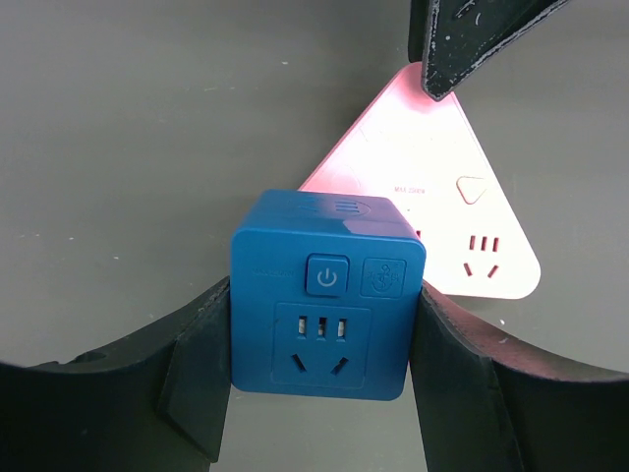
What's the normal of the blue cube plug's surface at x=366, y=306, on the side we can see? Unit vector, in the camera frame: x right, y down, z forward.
x=-0.04, y=0.21, z=-0.98
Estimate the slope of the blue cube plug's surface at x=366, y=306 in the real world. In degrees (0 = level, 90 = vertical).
18 degrees
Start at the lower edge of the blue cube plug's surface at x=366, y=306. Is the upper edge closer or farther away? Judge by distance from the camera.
closer
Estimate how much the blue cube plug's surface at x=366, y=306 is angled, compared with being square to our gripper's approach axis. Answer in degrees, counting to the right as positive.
-1
